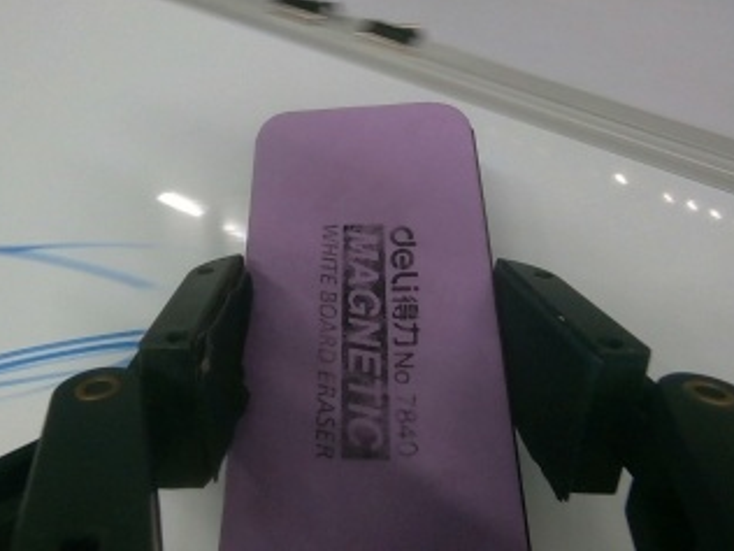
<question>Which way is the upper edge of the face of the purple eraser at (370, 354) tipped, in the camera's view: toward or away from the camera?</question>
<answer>away</answer>
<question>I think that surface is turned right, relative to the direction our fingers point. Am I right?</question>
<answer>no</answer>
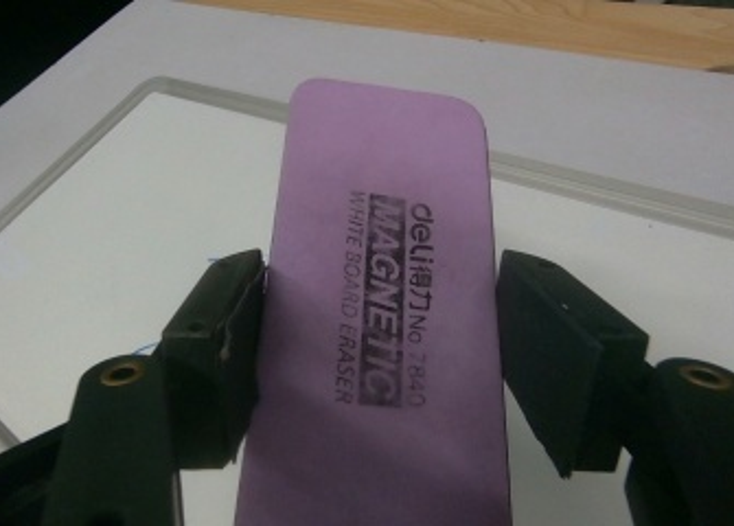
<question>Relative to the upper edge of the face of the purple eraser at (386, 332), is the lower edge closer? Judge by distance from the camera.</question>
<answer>yes</answer>
